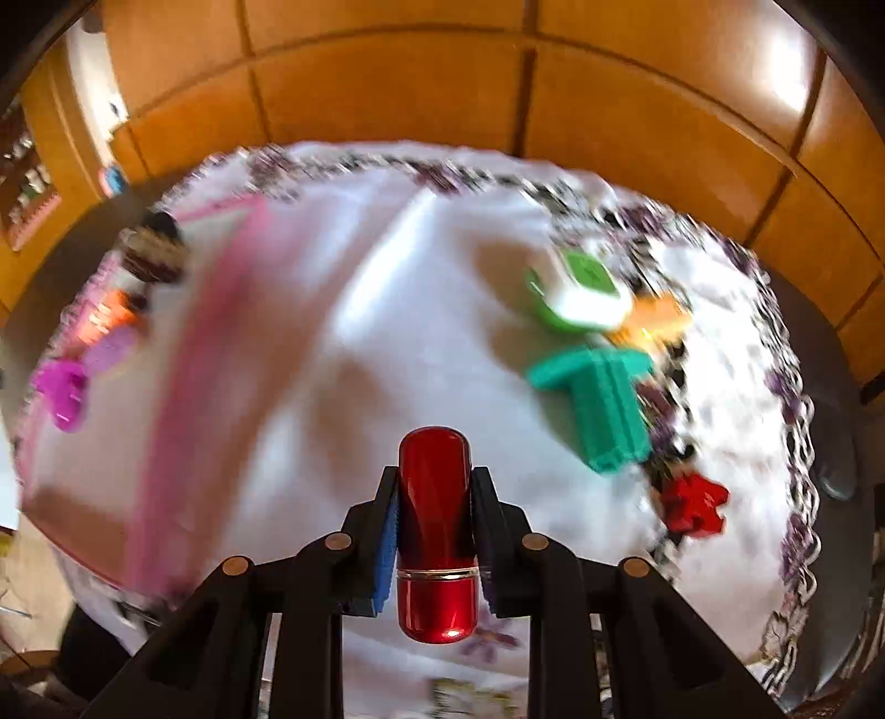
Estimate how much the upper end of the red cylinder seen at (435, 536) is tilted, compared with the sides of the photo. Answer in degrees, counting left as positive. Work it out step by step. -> Ends: upper (433, 427); lower (437, 643)
Result: 1
